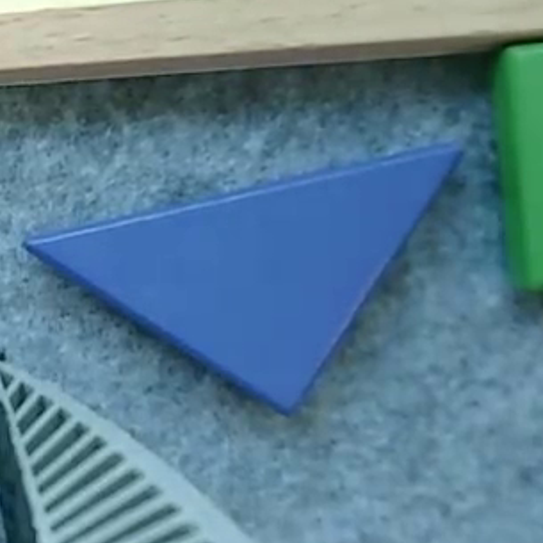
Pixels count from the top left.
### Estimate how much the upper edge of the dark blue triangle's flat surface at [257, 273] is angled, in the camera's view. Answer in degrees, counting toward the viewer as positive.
-3

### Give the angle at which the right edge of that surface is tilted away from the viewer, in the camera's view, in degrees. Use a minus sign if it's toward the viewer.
7

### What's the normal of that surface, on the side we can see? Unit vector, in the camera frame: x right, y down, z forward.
[0.13, -0.06, -0.99]

